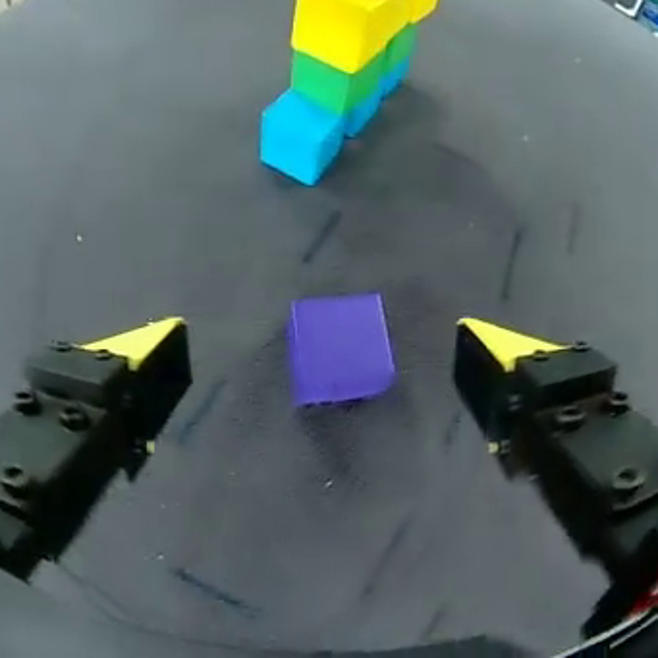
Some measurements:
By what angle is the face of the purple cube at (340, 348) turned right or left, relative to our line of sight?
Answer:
8° right.
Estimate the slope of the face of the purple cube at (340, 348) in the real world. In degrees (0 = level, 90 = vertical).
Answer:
1°.
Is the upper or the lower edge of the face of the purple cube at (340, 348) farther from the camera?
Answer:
Upper.
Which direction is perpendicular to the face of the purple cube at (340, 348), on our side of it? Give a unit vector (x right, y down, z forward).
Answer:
[0.11, -0.31, -0.94]
